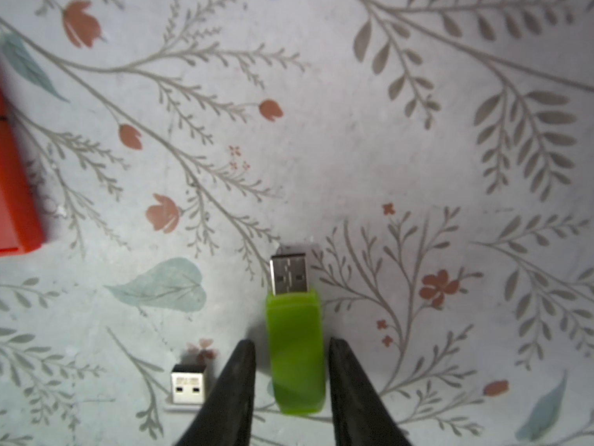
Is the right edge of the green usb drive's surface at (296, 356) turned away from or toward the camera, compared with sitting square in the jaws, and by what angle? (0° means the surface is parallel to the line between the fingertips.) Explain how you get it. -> Normal (right, down, forward): (0.06, 0.26, -0.96)
Line between the fingertips: (1.00, 0.01, 0.01)
Result: away by 3°
